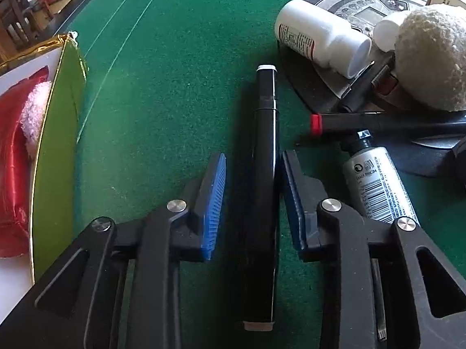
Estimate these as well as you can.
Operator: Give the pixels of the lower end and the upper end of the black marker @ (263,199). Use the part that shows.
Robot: (255,330) and (268,65)
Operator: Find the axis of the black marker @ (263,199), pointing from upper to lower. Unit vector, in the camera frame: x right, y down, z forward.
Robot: (-0.10, 0.92, -0.37)
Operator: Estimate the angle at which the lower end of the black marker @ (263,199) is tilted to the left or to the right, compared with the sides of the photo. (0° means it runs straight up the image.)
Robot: 3° to the left.
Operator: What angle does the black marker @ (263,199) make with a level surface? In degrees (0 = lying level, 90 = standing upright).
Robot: 2°.
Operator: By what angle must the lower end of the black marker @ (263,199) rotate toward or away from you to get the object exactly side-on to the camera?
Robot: Turn it 22° away from me.
